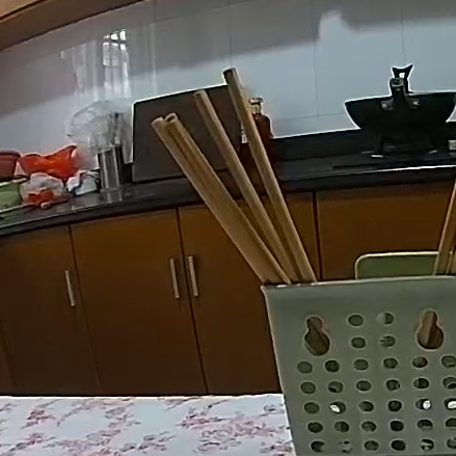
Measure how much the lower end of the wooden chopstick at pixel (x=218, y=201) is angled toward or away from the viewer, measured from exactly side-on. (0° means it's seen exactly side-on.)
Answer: away by 15 degrees
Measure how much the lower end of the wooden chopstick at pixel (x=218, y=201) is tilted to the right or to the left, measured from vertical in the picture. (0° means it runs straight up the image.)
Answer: right by 35 degrees
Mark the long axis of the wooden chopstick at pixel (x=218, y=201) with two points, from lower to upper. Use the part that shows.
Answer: (x=279, y=286) and (x=160, y=115)
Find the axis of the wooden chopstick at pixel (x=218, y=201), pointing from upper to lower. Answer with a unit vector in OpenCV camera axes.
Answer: (0.57, 0.77, 0.29)
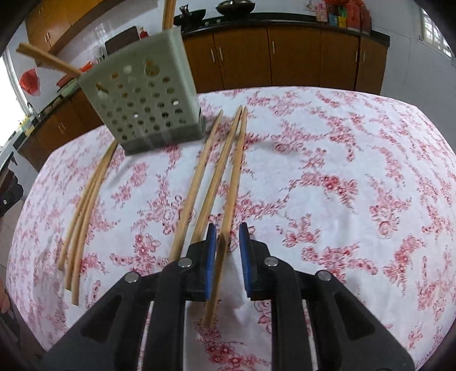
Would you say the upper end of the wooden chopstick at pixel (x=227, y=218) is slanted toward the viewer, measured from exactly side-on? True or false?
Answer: false
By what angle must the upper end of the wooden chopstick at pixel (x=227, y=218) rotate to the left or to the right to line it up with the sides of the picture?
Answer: turn it left by 10 degrees
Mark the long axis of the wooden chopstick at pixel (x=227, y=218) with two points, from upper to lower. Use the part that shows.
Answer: (x=246, y=107) and (x=207, y=327)
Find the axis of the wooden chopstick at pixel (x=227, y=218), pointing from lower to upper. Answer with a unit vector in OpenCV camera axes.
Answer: (0.16, -0.81, 0.57)
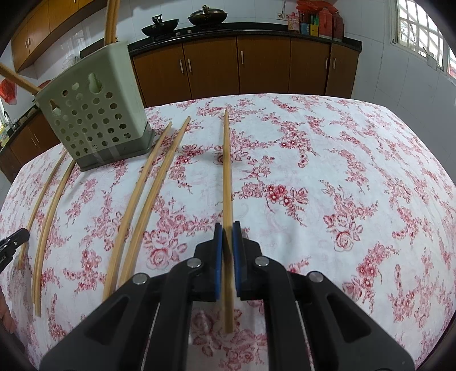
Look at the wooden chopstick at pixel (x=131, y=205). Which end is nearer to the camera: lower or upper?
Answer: lower
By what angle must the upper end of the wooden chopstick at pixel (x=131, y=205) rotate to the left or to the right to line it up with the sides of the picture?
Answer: turn it left by 20 degrees
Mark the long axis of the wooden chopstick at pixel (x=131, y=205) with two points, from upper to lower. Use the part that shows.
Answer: (x=170, y=122) and (x=108, y=292)
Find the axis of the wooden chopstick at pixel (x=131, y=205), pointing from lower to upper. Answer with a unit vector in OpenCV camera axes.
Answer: (0.04, -0.78, 0.63)
